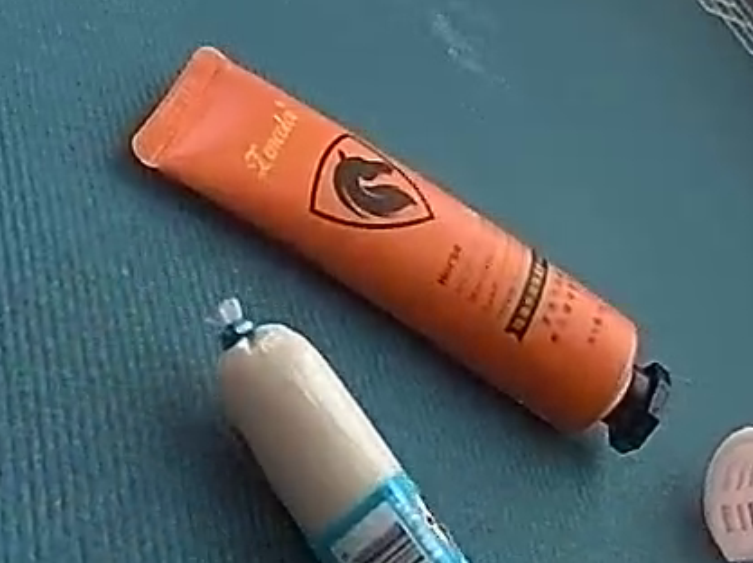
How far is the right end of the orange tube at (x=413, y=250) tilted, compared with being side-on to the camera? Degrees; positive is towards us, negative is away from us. -5
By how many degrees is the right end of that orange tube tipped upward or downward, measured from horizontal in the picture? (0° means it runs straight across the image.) Down by 33 degrees.
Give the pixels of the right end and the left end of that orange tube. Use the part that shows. (x=656, y=423) and (x=155, y=94)
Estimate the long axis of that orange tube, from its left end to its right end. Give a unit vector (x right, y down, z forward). (0.85, 0.52, 0.07)
